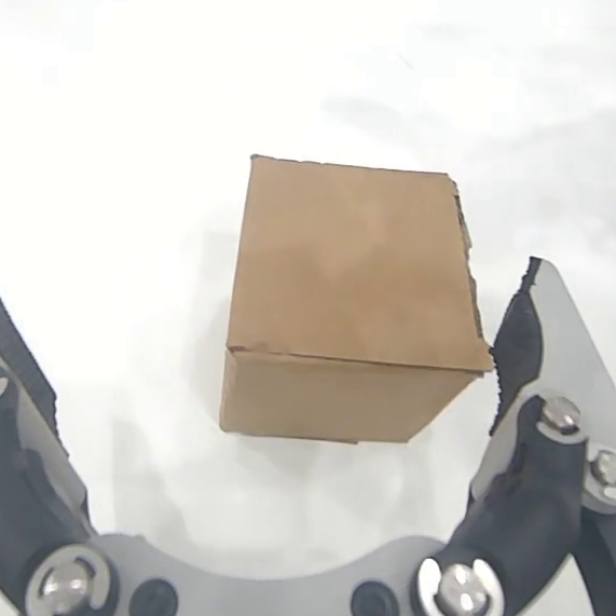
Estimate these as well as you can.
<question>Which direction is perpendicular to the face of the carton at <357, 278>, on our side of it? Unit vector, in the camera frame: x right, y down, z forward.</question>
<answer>x=0.13, y=-0.48, z=-0.87</answer>
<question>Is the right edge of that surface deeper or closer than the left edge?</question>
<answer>Deeper</answer>
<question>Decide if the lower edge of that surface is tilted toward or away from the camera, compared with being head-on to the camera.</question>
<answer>Toward the camera</answer>
